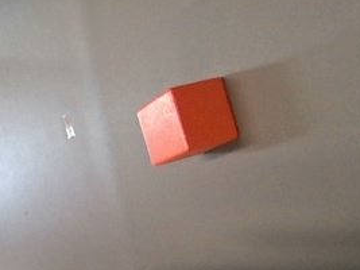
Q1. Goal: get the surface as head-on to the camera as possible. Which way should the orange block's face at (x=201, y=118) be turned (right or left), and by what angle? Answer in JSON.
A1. {"turn": "left", "degrees": 36}

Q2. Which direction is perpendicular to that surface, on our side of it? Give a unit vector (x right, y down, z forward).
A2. x=0.55, y=-0.21, z=-0.81

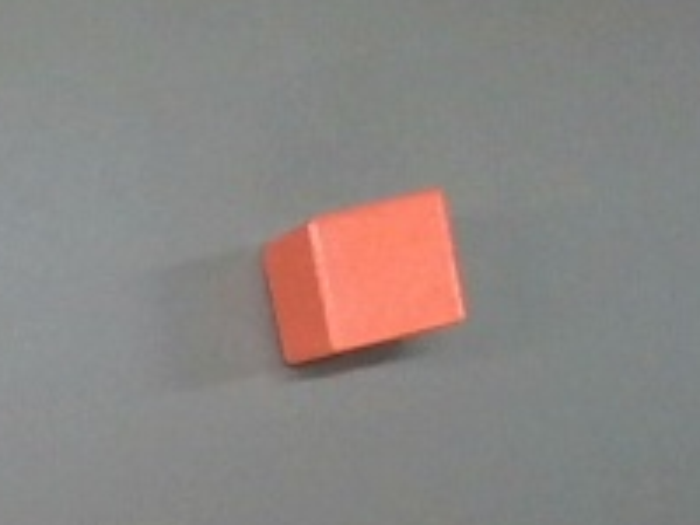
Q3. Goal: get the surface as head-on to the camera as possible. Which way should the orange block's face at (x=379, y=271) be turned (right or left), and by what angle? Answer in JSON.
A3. {"turn": "left", "degrees": 25}

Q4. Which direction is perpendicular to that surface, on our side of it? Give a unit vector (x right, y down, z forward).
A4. x=0.40, y=-0.16, z=-0.90

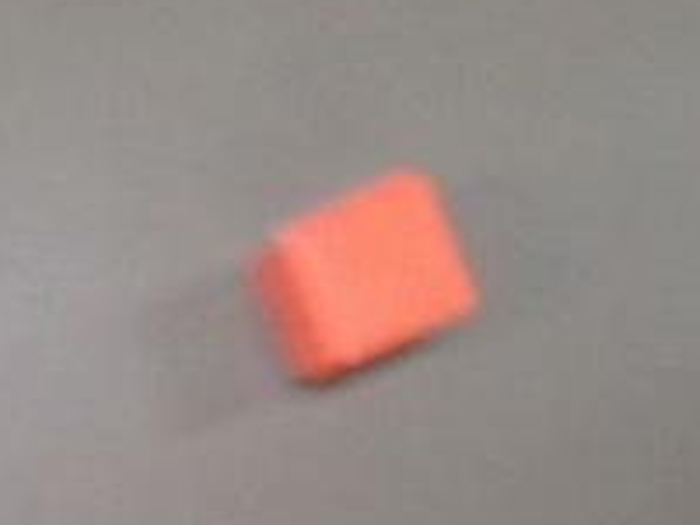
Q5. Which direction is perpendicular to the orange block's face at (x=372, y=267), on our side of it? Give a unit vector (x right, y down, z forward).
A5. x=0.33, y=-0.20, z=-0.92

